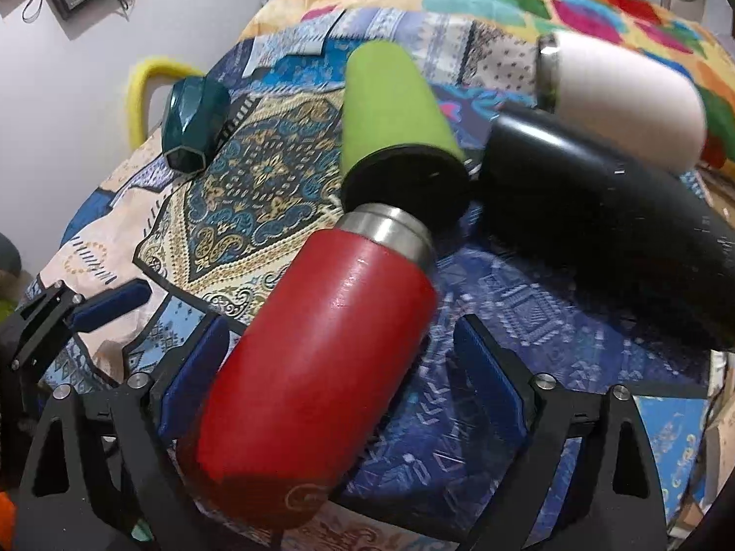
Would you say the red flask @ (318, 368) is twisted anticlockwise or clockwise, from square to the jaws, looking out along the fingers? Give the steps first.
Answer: Ends: upper (398, 209); lower (230, 517)
Axis, lower to upper (right, down, forward): [0.42, -0.85, 0.32]
Fingers: [-0.09, -0.37, 0.92]
Result: Clockwise.
